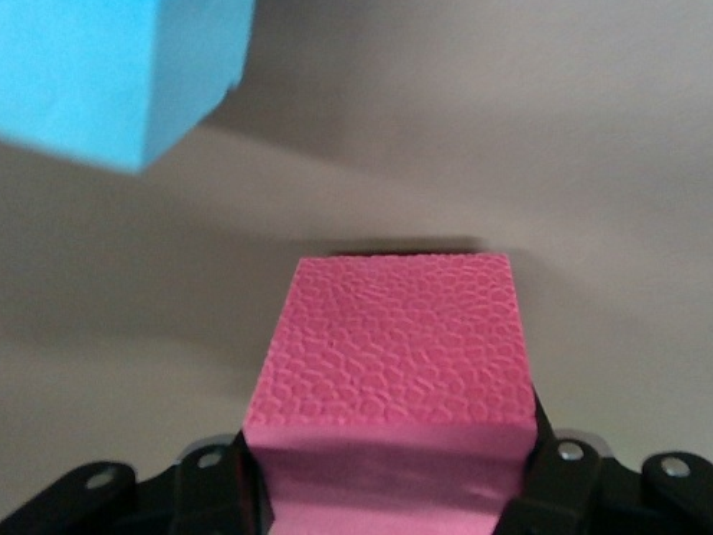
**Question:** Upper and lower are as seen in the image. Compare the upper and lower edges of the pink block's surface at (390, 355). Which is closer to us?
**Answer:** Lower

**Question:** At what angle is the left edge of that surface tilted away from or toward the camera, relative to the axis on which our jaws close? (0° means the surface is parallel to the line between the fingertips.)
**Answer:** 1 degree toward

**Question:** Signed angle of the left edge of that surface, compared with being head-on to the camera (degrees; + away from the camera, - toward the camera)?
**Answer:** 4

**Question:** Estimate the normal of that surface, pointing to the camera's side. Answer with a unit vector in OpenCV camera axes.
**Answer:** [-0.08, -0.81, -0.58]

